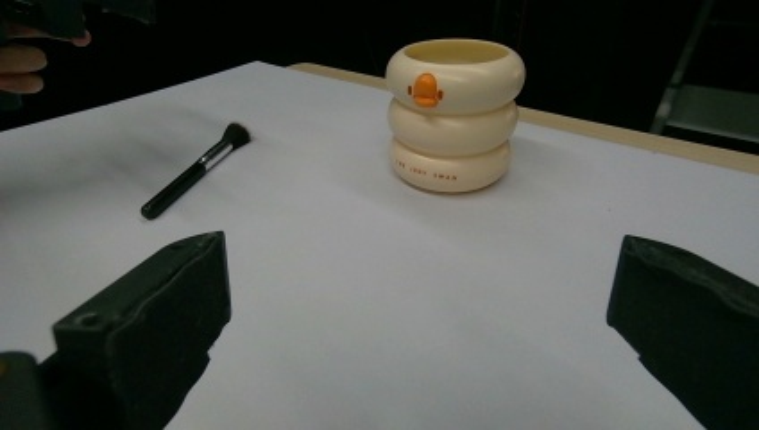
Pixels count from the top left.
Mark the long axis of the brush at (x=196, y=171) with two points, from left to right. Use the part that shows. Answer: (x=144, y=216) and (x=245, y=129)
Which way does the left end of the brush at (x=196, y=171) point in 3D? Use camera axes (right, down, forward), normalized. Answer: (-0.21, 0.59, -0.78)
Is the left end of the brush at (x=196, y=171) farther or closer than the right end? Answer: closer
